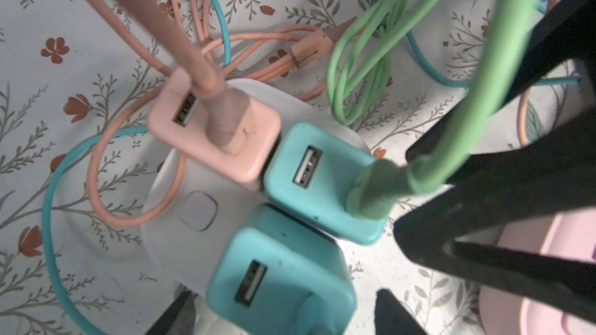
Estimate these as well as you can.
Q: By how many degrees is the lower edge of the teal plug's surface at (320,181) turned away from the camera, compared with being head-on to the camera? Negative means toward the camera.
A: -4
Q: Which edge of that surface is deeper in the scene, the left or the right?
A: Right
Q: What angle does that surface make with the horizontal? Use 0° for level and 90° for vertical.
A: 1°
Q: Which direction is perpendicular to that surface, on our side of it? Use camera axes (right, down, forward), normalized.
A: (0.07, -0.12, -0.99)
